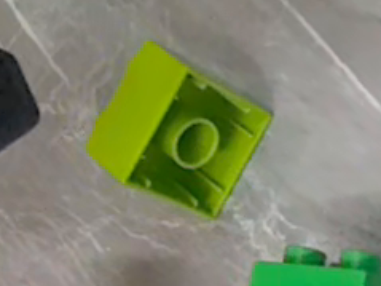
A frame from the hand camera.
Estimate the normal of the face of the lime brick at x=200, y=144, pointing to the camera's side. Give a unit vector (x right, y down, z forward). [0.43, 0.47, -0.77]
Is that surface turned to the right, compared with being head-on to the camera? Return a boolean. True
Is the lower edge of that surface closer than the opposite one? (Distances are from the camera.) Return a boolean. False
